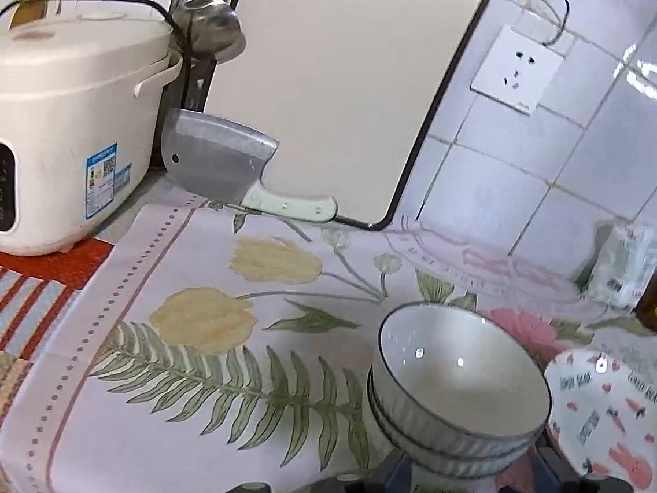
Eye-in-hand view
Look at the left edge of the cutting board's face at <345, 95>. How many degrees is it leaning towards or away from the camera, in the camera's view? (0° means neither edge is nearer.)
6 degrees away
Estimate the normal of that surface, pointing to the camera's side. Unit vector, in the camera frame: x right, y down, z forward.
x=-0.12, y=0.39, z=-0.91
